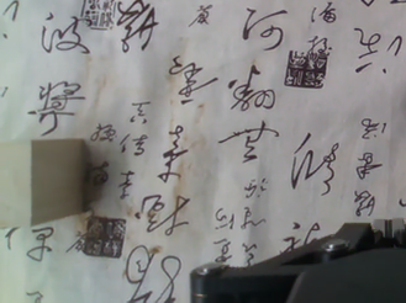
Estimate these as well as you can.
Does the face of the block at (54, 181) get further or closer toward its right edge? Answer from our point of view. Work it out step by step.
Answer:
Normal (right, down, forward): (0.93, -0.04, -0.38)
Result: further
